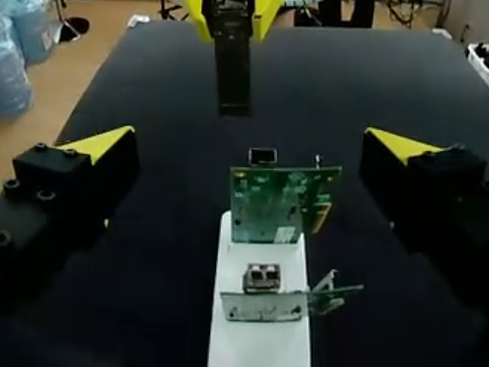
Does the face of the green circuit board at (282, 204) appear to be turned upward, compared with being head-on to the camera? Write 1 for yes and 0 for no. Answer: 0
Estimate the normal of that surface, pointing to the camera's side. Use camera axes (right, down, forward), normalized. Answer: [-0.03, 0.84, -0.54]
